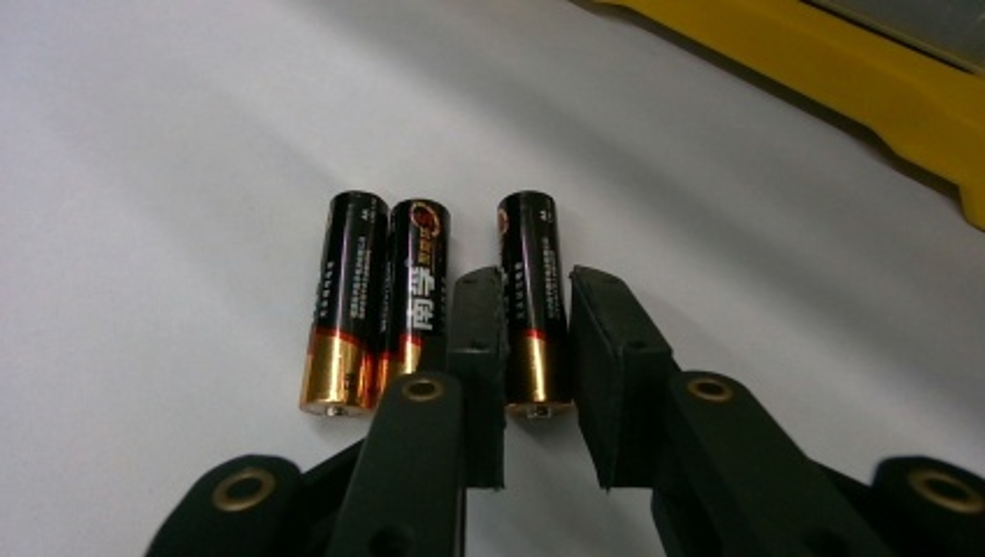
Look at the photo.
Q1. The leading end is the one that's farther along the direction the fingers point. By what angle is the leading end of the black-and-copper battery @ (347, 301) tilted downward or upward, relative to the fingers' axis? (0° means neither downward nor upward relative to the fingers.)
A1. 46 degrees up

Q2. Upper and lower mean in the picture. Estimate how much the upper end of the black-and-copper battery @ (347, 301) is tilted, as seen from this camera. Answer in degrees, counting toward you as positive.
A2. -24

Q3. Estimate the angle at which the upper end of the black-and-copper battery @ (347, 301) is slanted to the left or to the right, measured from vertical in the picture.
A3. 7 degrees right

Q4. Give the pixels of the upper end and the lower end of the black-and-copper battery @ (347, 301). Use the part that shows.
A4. (360, 192) and (333, 413)

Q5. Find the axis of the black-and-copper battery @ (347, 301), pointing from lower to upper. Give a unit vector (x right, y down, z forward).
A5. (-0.01, -0.90, 0.44)

